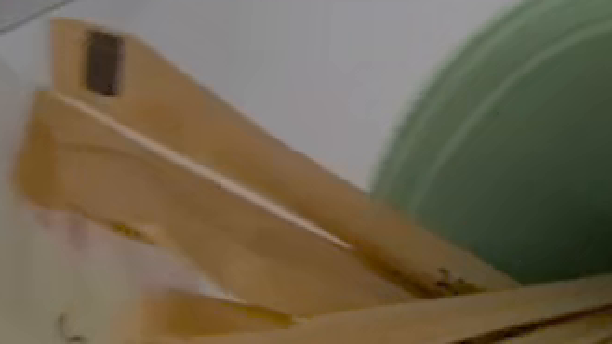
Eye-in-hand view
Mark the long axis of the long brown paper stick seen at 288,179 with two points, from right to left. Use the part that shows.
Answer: 501,303 and 44,36
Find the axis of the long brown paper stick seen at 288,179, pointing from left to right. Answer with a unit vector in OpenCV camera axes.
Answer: x=0.76, y=0.41, z=0.50
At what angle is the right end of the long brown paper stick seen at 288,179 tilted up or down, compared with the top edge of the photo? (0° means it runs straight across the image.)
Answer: Down by 30 degrees.
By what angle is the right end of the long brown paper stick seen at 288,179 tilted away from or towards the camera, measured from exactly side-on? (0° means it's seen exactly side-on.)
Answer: Away by 30 degrees.
